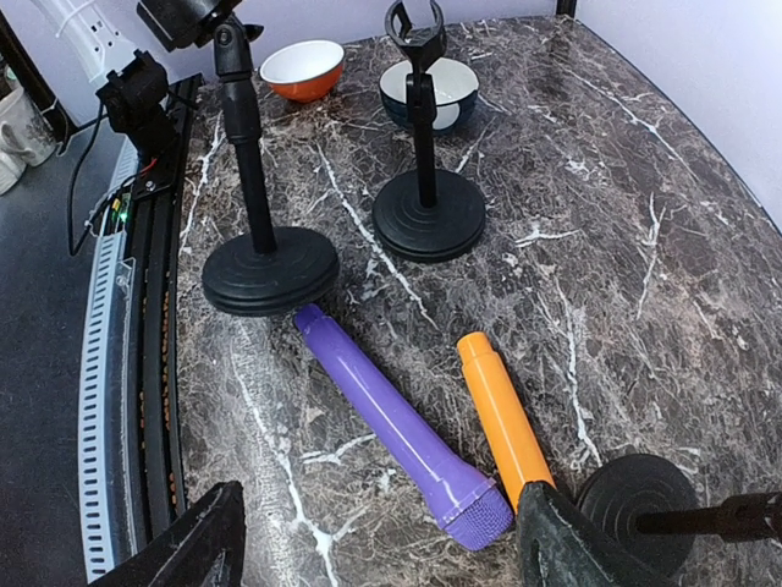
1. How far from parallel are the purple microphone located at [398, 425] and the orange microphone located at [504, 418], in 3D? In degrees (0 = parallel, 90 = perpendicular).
22°
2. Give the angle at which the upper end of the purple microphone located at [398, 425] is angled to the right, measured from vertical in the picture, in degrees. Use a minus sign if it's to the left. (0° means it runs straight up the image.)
-40
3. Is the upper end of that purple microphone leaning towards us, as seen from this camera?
no
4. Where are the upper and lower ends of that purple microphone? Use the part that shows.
[304, 307] and [496, 538]
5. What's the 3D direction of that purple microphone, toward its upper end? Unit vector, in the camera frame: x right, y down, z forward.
(-0.60, -0.61, 0.52)
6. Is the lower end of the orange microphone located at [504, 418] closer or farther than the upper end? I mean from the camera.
closer
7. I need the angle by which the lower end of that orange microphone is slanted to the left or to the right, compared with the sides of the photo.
to the right by 21°
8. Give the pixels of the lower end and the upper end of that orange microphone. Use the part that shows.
[535, 503] and [470, 334]
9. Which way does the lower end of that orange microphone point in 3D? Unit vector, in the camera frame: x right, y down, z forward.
(0.27, 0.80, -0.53)
